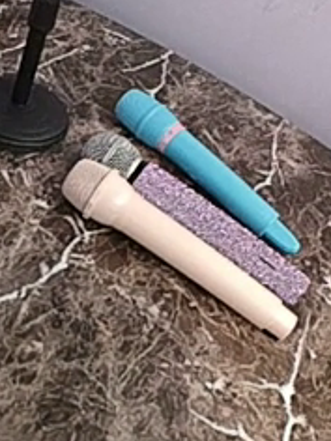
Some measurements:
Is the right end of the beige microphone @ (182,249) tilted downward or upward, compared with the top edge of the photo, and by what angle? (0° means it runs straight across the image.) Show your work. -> Ends: right (291,331); left (70,170)
Result: Downward by 36°
